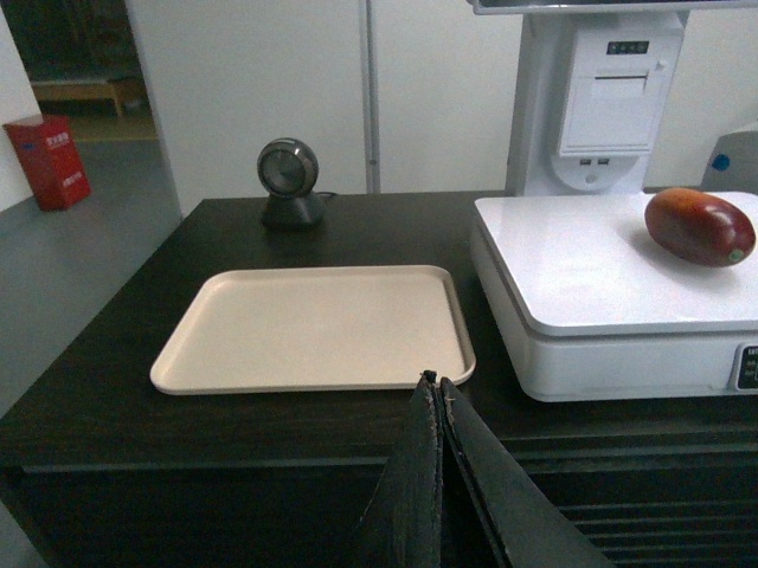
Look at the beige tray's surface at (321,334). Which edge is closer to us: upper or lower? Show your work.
Normal (right, down, forward): [-0.05, -0.87, -0.49]
Result: The lower edge.
